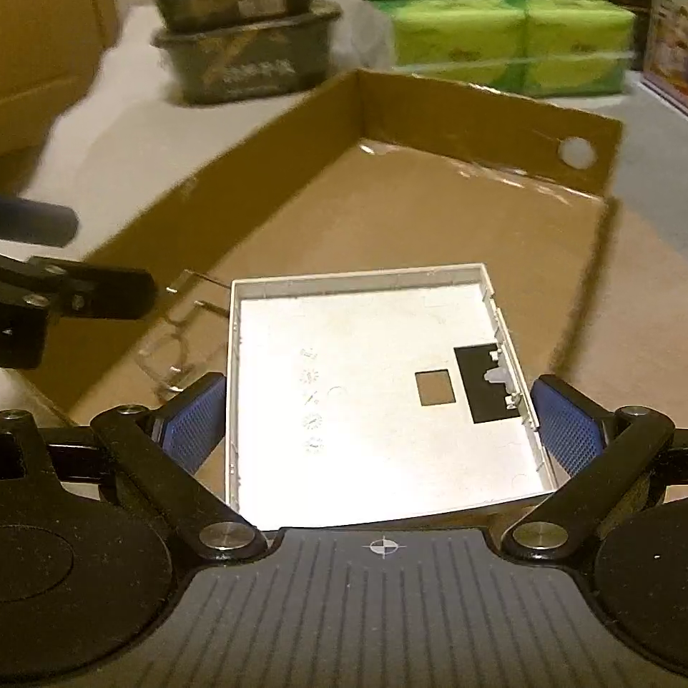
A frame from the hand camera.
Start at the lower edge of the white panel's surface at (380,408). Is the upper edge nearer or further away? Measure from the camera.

further away

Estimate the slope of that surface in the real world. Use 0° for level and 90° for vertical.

9 degrees

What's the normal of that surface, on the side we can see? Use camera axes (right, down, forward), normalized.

(-0.01, -0.54, -0.84)

